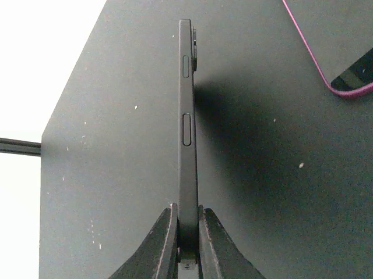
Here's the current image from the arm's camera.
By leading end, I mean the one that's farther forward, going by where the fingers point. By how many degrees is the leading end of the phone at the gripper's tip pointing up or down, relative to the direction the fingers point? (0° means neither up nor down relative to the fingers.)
38 degrees up
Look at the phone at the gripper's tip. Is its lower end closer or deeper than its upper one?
Closer
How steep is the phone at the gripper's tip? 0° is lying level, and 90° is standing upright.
9 degrees
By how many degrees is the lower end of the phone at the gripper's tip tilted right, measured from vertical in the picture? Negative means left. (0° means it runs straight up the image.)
1
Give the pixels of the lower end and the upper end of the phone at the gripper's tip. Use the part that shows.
(189,268) and (184,19)
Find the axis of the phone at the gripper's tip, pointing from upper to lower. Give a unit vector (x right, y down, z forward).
[0.02, 0.89, -0.45]
